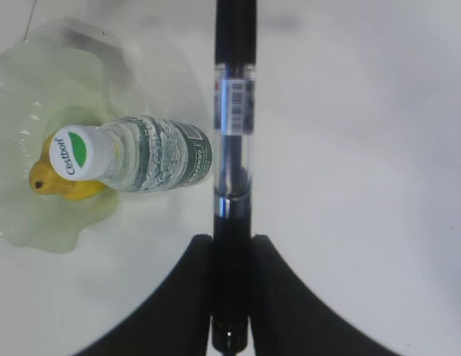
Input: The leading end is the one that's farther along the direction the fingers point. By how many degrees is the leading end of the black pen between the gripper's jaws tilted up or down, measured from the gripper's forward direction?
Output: 75 degrees up
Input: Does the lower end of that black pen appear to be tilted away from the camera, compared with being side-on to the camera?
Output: yes
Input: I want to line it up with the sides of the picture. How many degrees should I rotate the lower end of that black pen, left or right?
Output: turn it 1 degree right
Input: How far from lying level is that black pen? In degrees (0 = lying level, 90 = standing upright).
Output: 3 degrees
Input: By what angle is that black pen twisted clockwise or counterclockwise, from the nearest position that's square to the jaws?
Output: 0 degrees
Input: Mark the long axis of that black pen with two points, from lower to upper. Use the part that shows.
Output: <231, 355> and <237, 0>
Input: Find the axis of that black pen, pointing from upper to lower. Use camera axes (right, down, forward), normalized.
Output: [-0.02, 0.99, 0.13]
